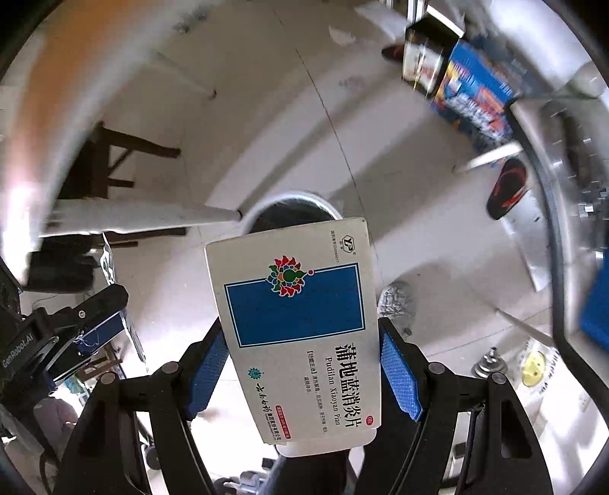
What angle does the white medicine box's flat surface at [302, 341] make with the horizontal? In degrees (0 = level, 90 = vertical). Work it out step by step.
Normal (right, down, forward): [0.04, 0.02, -1.00]
Up: [-0.27, 0.07, -0.96]
Result: 18 degrees.

